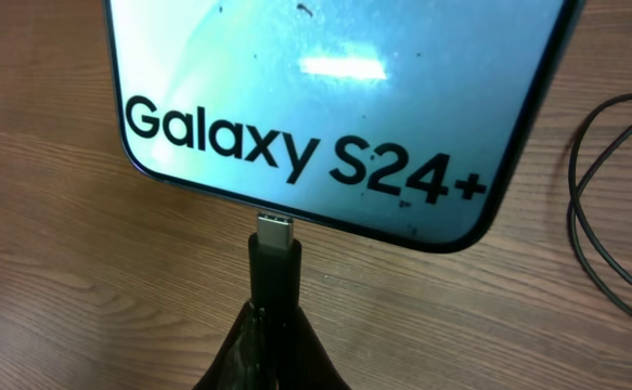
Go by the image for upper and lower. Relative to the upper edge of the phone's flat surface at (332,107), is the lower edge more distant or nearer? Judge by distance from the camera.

more distant

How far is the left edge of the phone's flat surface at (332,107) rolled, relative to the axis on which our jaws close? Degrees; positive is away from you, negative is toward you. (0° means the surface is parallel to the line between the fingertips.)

17

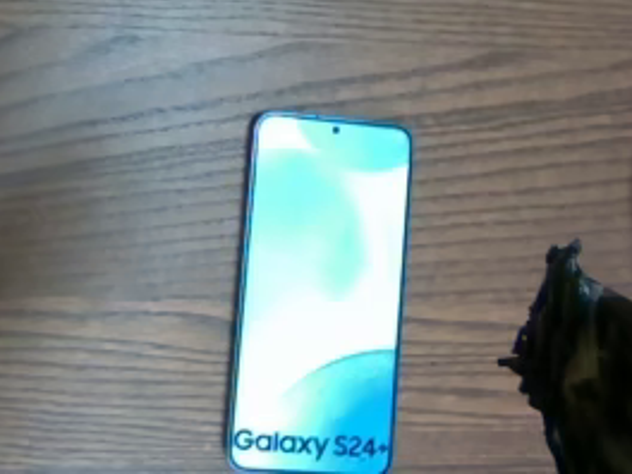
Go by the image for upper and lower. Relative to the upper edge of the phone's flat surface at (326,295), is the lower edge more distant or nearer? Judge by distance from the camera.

more distant

